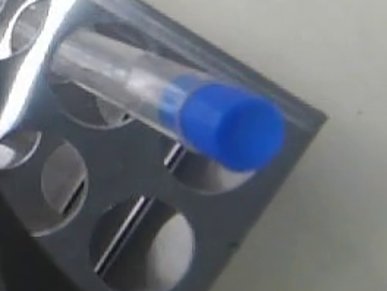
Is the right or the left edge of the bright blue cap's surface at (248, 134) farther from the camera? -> The right edge
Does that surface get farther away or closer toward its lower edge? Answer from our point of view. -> Farther away
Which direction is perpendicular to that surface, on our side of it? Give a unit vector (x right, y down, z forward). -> (0.52, 0.26, -0.82)
